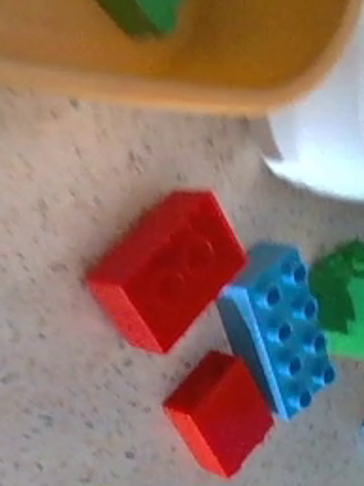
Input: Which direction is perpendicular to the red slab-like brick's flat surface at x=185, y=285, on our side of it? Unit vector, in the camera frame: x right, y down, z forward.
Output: [0.63, -0.01, -0.78]
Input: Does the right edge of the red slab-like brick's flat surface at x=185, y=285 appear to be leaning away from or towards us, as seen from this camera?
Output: away
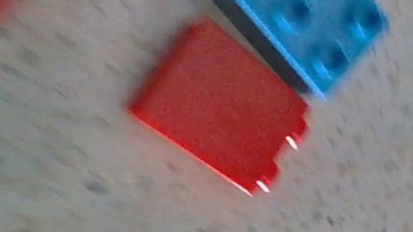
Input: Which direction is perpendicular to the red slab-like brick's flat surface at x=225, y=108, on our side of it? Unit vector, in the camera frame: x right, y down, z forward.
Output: [0.24, 0.02, -0.97]
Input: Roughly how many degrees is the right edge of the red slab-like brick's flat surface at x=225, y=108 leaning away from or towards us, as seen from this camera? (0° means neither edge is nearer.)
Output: 16 degrees away
